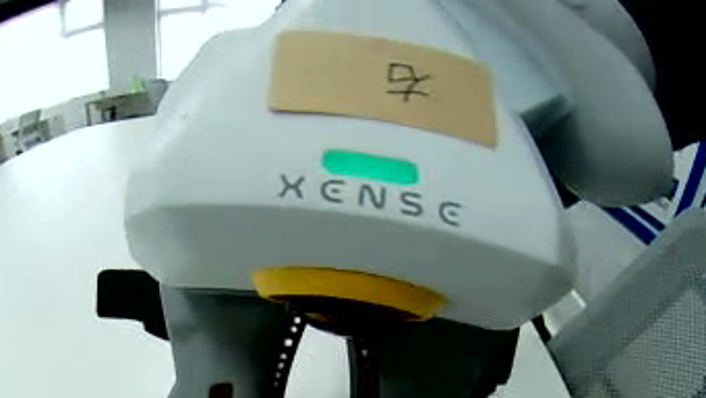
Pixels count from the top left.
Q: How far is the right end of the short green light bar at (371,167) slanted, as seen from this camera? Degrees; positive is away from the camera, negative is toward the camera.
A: 3
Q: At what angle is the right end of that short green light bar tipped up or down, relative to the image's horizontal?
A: down by 9°
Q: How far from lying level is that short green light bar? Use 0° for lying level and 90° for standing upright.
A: 1°
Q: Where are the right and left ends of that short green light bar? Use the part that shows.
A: (418,176) and (323,160)
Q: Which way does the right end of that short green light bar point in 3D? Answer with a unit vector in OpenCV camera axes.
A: (0.99, 0.14, 0.03)
